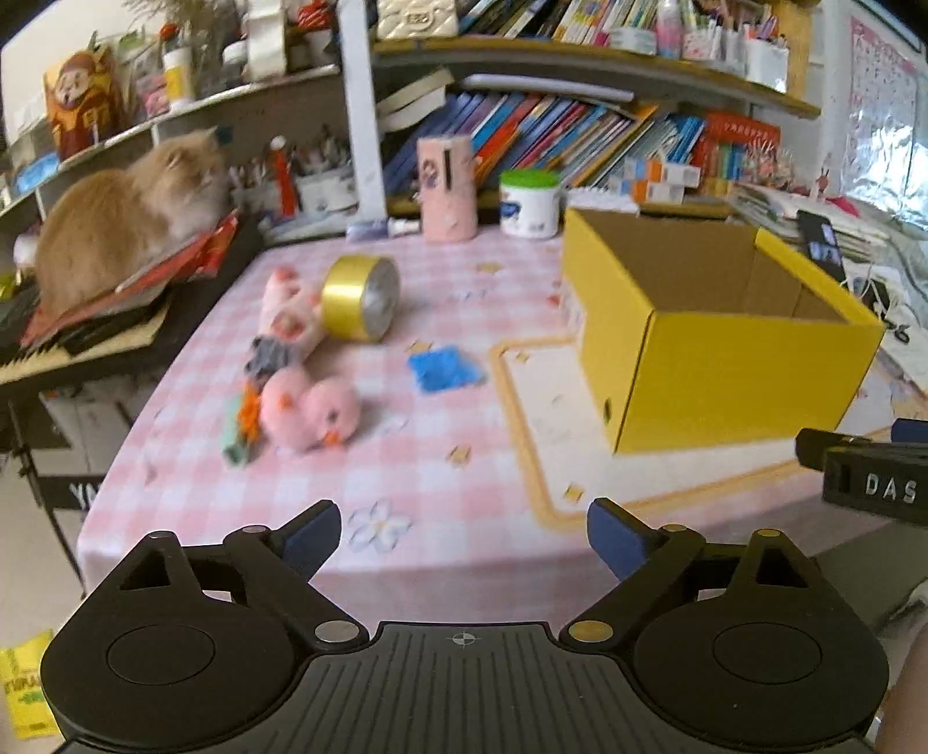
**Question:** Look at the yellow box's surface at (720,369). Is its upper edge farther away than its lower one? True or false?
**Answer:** false

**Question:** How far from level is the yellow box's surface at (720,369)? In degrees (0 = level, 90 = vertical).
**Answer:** 89°

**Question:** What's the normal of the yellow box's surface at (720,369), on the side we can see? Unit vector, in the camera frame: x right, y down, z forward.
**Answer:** x=0.01, y=0.62, z=-0.78

